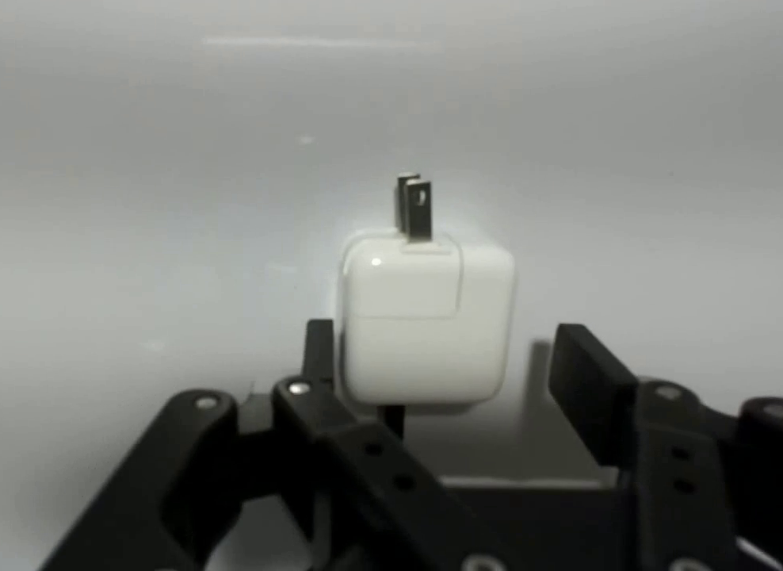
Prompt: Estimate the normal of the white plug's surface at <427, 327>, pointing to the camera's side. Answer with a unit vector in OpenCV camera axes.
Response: x=0.17, y=0.29, z=-0.94

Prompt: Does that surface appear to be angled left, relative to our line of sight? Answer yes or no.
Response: no

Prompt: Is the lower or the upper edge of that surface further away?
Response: lower

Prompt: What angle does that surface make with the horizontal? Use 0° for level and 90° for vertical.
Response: 1 degree

